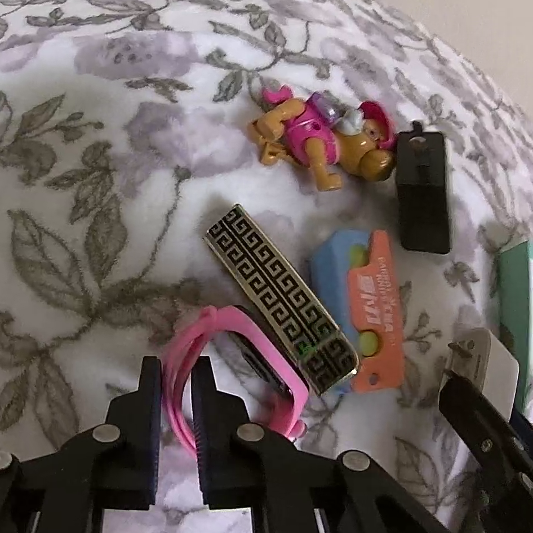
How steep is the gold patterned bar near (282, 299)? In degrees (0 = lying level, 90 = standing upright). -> 10°
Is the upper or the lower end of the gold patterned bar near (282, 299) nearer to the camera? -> lower
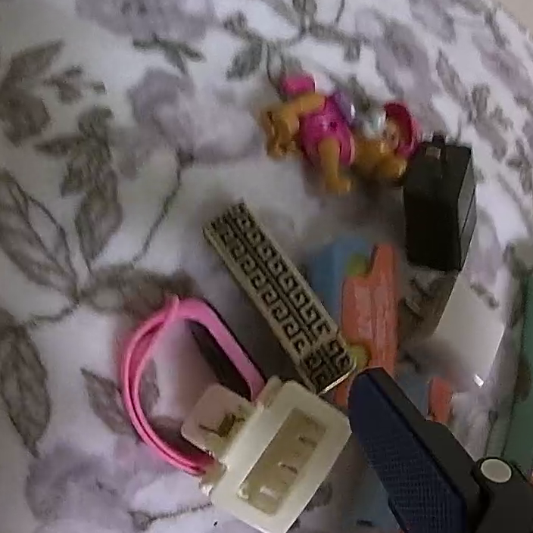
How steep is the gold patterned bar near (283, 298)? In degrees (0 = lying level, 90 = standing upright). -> 15°
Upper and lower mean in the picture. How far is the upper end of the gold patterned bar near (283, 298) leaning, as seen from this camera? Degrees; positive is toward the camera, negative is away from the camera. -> -12
